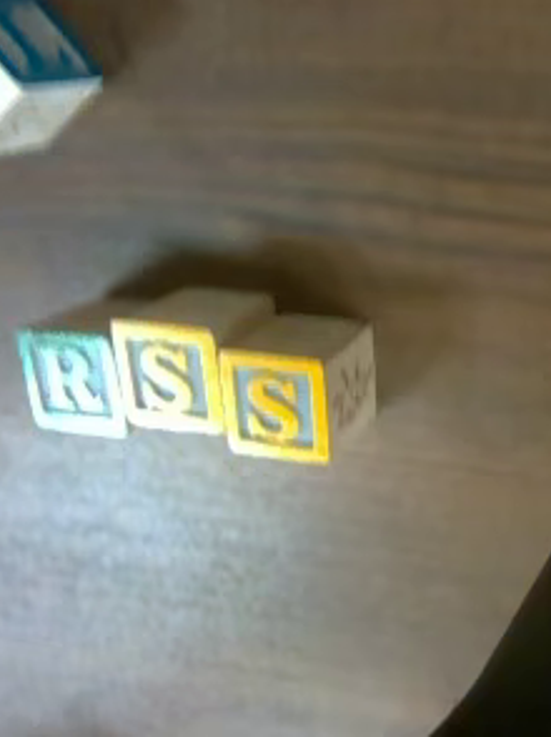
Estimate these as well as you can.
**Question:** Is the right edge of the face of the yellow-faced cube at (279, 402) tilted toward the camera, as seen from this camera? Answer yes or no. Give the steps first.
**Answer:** Normal (right, down, forward): x=-0.50, y=0.38, z=-0.78
Result: yes

